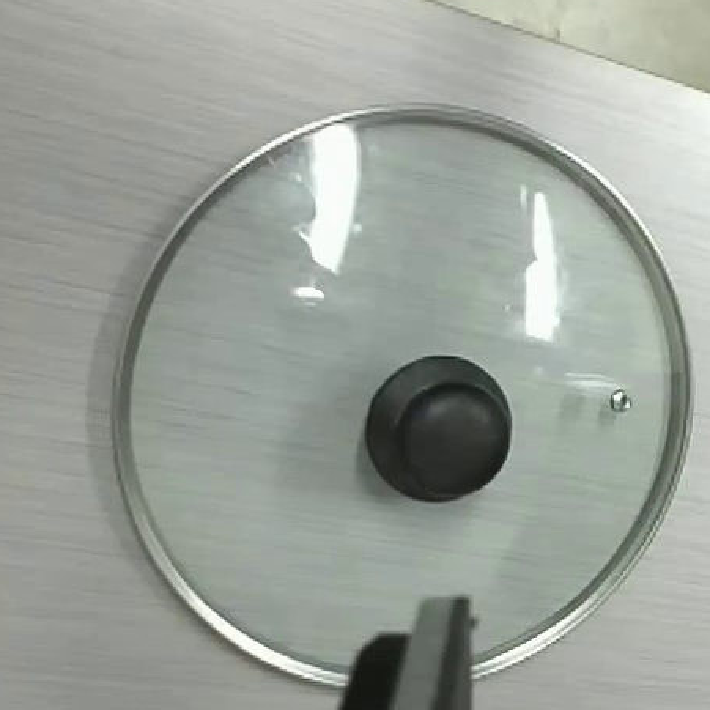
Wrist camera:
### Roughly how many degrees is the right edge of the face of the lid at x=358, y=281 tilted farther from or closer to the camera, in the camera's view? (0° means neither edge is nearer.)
9° farther from the camera.

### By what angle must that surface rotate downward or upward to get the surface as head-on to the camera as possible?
Turn it 4° upward.

